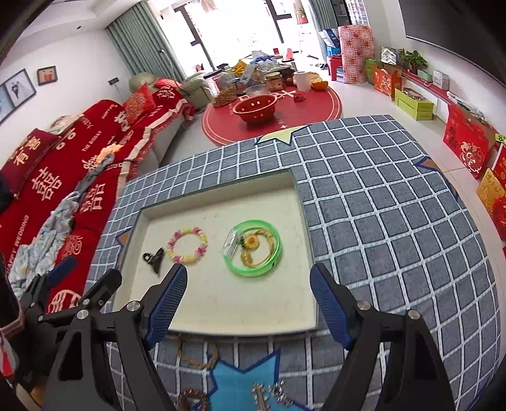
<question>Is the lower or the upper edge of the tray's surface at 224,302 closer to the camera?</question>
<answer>lower</answer>
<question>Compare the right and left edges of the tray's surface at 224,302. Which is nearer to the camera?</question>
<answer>right</answer>
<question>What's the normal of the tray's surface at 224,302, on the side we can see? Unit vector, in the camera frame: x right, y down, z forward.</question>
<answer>(-0.29, -0.61, -0.73)</answer>
